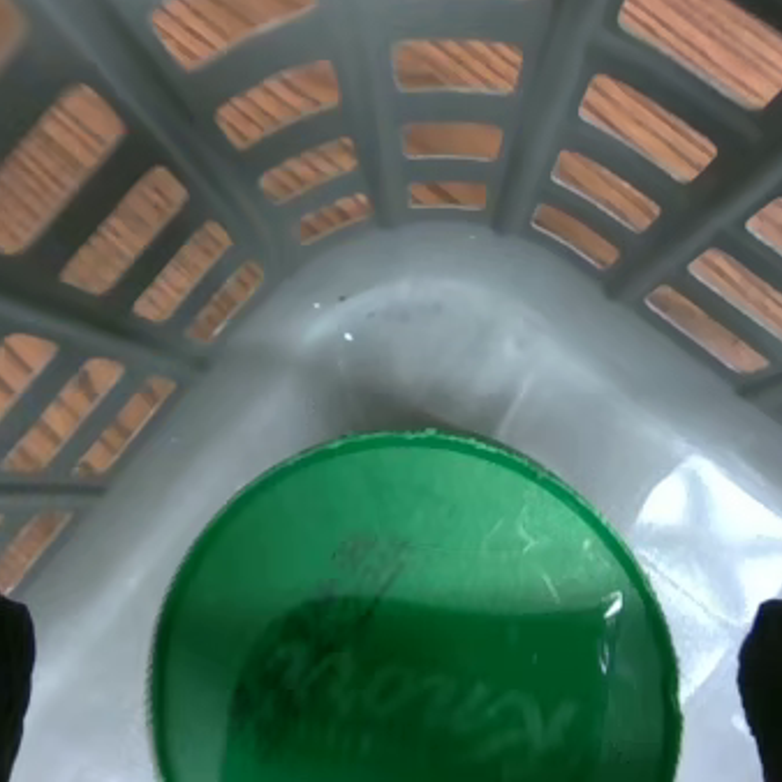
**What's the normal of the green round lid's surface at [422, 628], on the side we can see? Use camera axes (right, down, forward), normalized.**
[-0.06, -0.07, -1.00]

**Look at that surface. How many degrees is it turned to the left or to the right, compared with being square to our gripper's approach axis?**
5° to the left

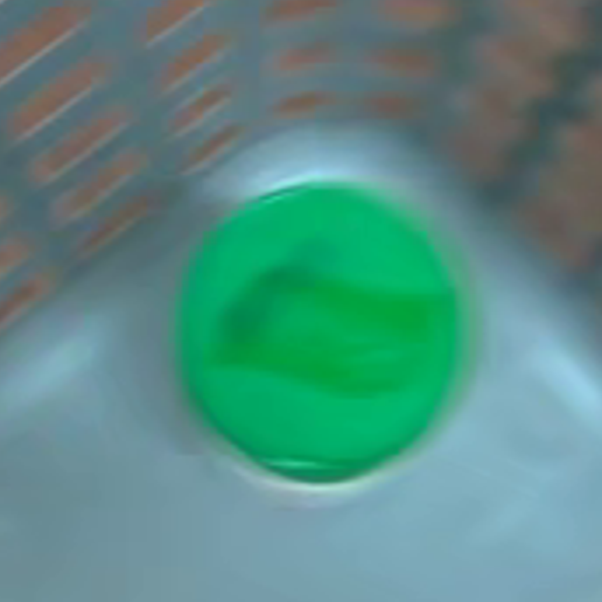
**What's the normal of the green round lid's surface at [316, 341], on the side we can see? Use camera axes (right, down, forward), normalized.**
[-0.08, 0.05, -1.00]

